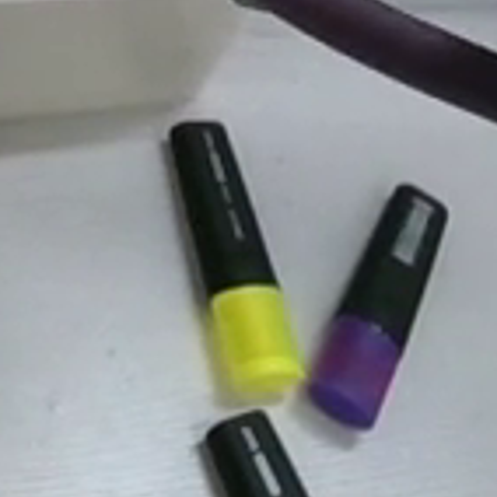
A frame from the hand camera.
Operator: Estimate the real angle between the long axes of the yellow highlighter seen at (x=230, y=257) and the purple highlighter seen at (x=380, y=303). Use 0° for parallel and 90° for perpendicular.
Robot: 39°
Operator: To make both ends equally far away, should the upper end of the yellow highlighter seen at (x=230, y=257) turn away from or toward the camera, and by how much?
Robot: turn it 25° toward the camera
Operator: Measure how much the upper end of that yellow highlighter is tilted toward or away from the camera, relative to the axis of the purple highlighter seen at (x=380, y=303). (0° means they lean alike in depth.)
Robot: 12° toward
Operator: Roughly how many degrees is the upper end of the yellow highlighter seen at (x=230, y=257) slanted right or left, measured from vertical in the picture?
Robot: 15° left
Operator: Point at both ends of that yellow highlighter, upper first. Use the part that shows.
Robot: (x=194, y=120) and (x=268, y=402)
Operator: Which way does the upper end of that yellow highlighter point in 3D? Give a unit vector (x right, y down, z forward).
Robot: (-0.24, -0.87, 0.42)
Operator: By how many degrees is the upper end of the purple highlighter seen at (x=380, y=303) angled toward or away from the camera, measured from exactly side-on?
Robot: 38° away
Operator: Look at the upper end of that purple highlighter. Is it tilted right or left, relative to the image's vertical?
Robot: right
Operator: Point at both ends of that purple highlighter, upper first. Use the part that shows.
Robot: (x=424, y=193) and (x=334, y=418)
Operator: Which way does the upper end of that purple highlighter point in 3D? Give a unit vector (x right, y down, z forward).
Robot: (0.38, -0.70, 0.61)
